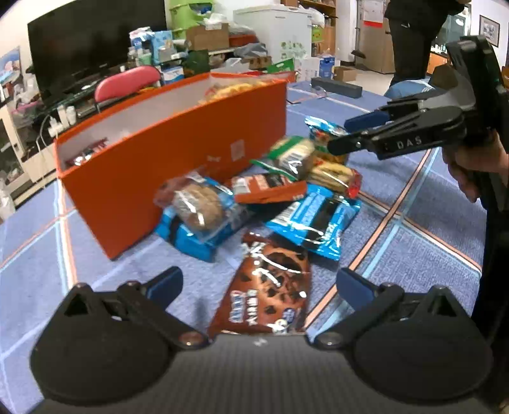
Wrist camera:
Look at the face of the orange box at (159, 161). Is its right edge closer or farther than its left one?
farther
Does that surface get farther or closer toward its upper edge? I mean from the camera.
closer
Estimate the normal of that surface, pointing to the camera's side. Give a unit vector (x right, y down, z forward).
x=0.71, y=0.45, z=-0.54
